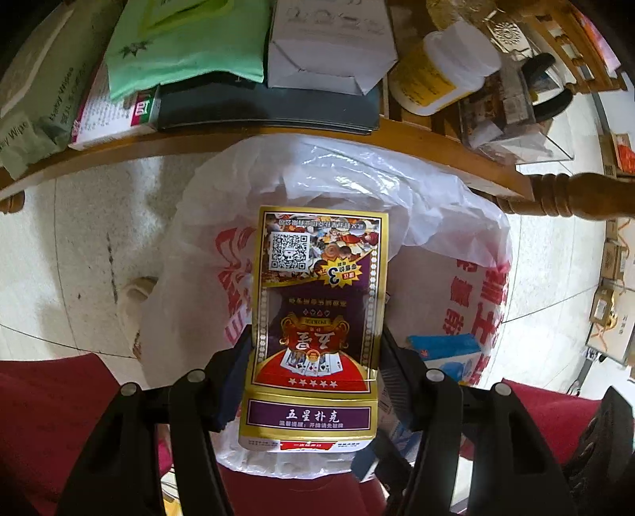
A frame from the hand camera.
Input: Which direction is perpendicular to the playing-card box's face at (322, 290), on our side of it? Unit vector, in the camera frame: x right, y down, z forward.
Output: [0.00, -0.08, -1.00]
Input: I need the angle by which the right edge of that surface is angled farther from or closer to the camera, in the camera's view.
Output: 1° farther.
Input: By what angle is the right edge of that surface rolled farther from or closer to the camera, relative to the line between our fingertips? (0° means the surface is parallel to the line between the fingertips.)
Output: 1° closer.
